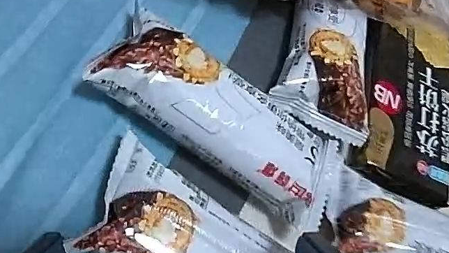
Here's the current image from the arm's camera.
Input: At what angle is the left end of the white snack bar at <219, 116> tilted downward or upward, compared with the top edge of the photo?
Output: 37° upward
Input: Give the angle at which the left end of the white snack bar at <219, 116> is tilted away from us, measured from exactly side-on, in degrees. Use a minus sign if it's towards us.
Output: -12
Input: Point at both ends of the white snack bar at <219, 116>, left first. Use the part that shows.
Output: <109, 34> and <327, 198>
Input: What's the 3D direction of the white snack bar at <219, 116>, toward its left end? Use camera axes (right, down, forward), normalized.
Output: (-0.78, -0.58, -0.21)
